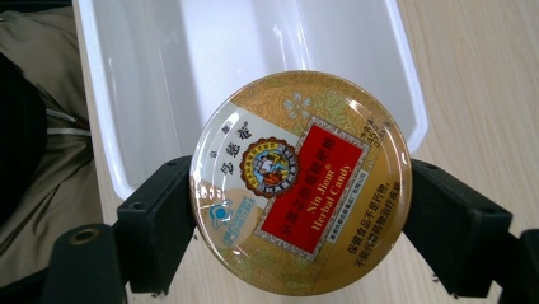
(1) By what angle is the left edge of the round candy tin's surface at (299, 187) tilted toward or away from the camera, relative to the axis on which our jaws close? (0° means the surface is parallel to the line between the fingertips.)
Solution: toward by 2 degrees
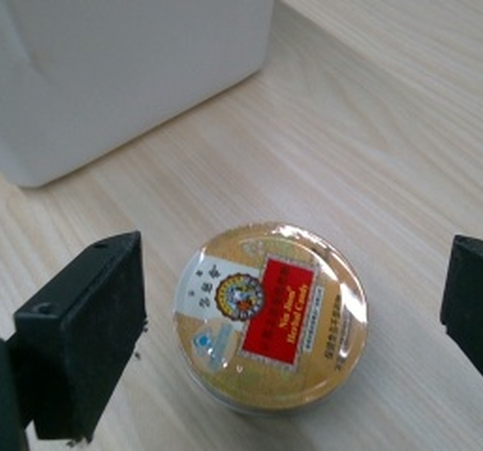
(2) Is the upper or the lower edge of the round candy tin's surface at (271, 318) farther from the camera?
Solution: upper
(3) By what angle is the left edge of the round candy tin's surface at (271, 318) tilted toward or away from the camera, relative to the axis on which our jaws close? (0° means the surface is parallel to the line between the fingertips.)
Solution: toward by 3 degrees
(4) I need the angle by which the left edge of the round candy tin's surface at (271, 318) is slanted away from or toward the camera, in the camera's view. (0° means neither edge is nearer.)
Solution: toward by 6 degrees
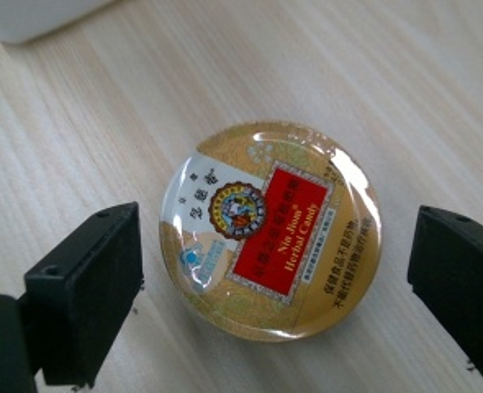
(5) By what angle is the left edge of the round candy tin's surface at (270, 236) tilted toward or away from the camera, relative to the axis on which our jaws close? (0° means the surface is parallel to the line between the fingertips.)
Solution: toward by 2 degrees
